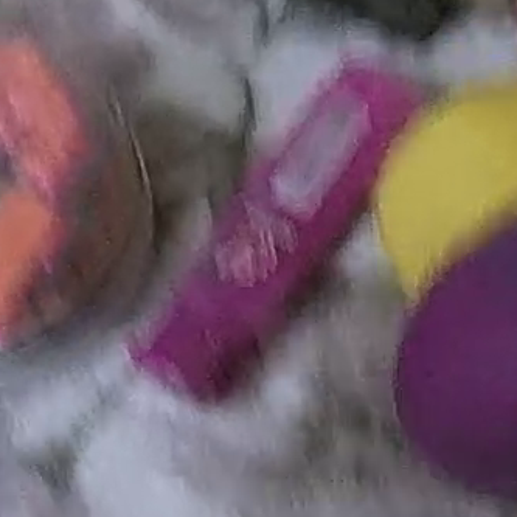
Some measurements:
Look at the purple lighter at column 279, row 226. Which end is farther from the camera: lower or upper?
Upper
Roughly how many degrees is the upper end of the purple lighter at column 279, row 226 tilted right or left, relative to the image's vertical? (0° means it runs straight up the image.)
Right by 32°
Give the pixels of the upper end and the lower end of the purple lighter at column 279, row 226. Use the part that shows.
column 382, row 61 and column 176, row 391
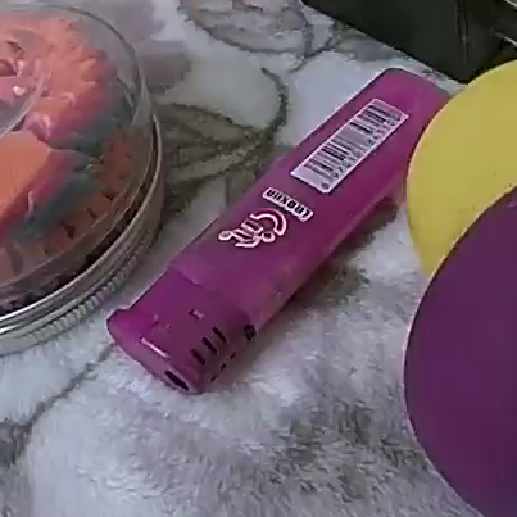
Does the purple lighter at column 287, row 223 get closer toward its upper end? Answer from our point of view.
No
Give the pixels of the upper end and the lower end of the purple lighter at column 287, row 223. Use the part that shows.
column 434, row 81 and column 145, row 370
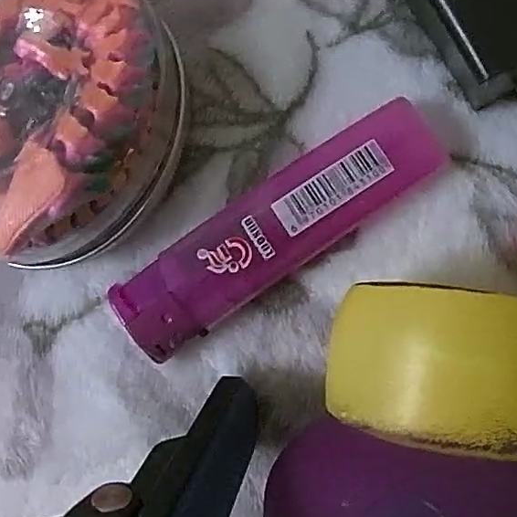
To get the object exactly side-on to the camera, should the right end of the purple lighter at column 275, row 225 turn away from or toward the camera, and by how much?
Turn it away from the camera by 1°
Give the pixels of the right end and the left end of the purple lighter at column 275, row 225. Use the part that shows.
column 426, row 123 and column 129, row 333
